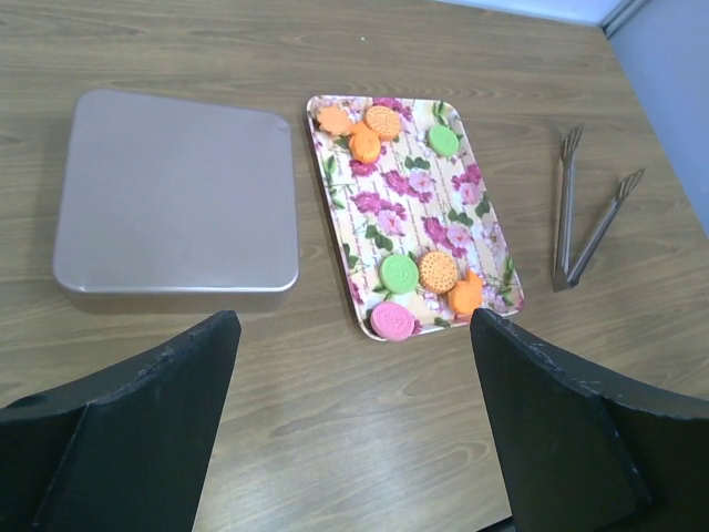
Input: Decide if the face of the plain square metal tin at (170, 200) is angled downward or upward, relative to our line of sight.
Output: up
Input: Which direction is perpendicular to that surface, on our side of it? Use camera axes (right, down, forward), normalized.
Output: x=0.33, y=-0.34, z=-0.88
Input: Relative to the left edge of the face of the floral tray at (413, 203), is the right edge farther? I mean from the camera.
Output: yep
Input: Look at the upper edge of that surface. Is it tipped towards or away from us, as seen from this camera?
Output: away
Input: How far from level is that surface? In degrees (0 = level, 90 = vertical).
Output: 0 degrees
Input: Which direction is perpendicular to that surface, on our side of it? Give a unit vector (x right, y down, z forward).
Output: x=0.33, y=-0.34, z=-0.88
